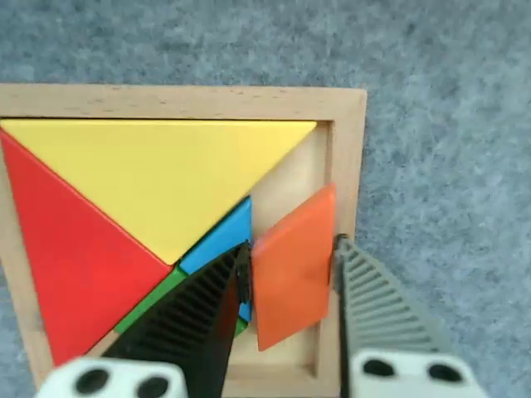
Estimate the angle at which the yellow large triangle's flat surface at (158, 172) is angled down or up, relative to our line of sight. Down by 15 degrees.
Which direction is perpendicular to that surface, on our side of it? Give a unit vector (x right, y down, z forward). (0.03, 0.31, -0.95)
